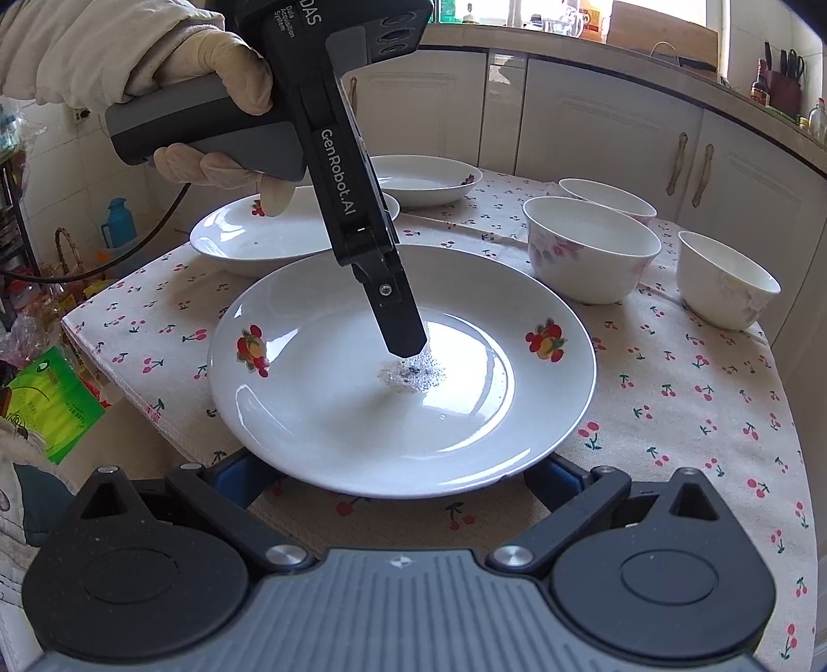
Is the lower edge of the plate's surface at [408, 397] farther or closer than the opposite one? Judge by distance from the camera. Closer
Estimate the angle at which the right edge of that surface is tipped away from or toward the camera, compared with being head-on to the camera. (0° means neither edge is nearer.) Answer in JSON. {"direction": "away", "degrees": 1}
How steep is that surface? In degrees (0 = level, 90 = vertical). 2°
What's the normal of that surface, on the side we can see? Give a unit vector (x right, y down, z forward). [0.02, -0.78, -0.62]
